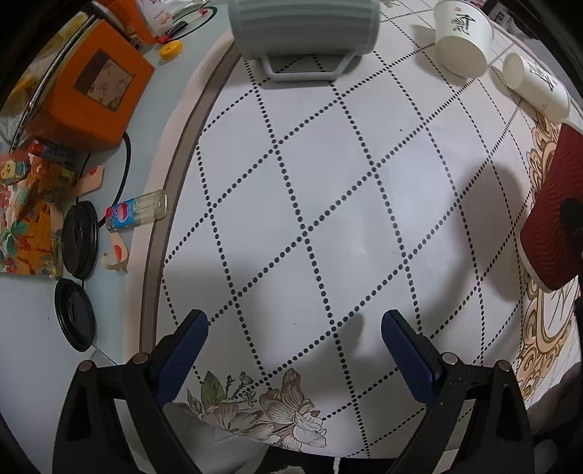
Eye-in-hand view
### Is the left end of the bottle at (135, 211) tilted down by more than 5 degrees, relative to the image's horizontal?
yes

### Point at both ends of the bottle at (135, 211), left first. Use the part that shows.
(104, 222) and (167, 202)

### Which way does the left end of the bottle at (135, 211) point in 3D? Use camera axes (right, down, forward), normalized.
x=-0.99, y=0.14, z=0.03

